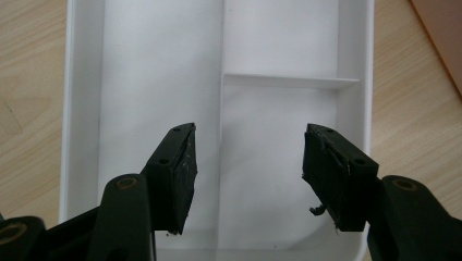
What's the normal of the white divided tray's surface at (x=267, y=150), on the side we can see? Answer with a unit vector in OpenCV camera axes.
(0.06, -0.02, -1.00)
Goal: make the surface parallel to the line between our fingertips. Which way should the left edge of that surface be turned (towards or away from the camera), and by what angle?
Turn it away from the camera by 3°.
